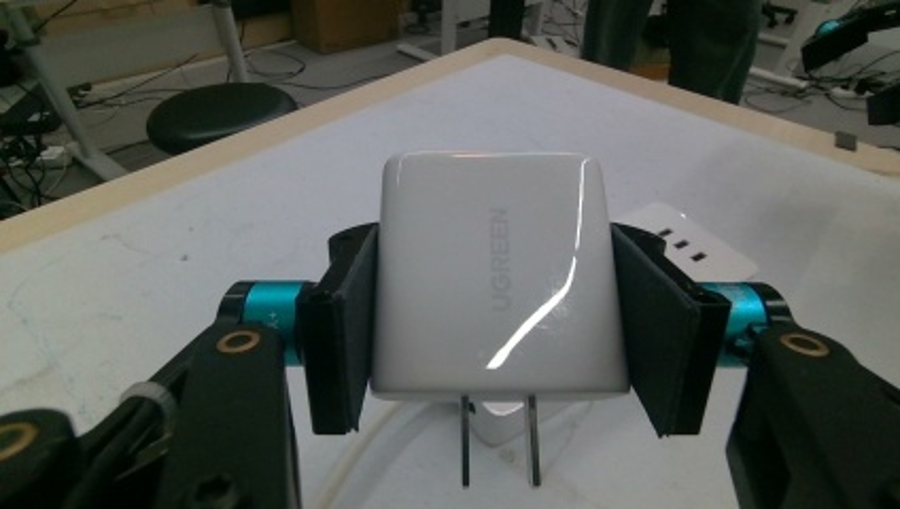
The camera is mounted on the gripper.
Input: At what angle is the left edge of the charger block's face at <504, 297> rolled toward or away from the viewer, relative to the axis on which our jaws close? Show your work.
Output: Normal (right, down, forward): [0.00, -0.35, -0.94]
Line between the fingertips: [1.00, 0.00, 0.00]
Result: 0°
